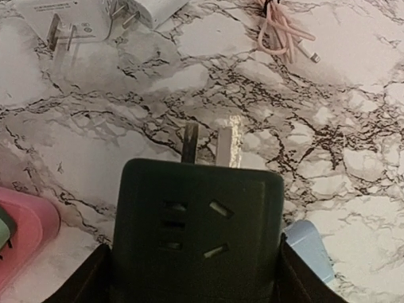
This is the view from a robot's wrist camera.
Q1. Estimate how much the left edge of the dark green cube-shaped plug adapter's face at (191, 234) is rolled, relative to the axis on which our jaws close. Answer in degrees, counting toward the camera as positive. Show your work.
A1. Normal (right, down, forward): [-0.03, -0.22, -0.98]
Line between the fingertips: [1.00, -0.02, 0.03]
Result: -3

